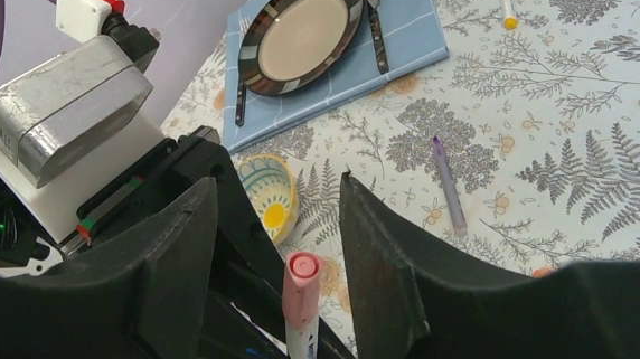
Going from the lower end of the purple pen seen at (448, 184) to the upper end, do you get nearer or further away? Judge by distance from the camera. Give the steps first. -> Ends: upper (434, 137); lower (462, 234)
Axis, lower to upper (right, down, forward): [-0.09, -0.87, 0.48]
Result: Further away.
